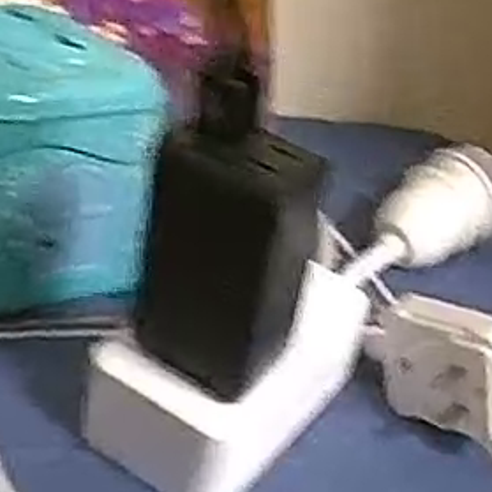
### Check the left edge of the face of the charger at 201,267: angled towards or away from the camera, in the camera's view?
Away from the camera.

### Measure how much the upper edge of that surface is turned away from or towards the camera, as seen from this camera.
26 deg towards the camera.

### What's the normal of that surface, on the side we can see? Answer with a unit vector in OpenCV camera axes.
[-0.38, 0.38, -0.84]

